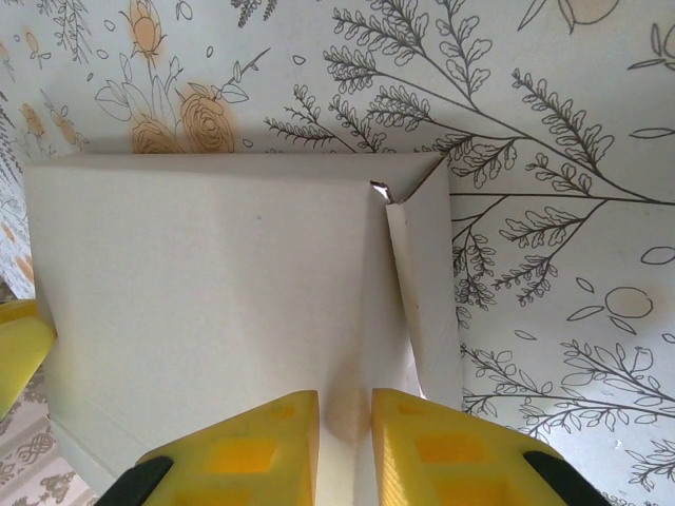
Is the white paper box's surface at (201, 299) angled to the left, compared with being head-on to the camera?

Yes

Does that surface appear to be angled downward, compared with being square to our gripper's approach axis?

No

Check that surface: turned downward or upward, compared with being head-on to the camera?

Down

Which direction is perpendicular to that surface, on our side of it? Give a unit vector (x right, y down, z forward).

[-0.59, 0.17, -0.79]

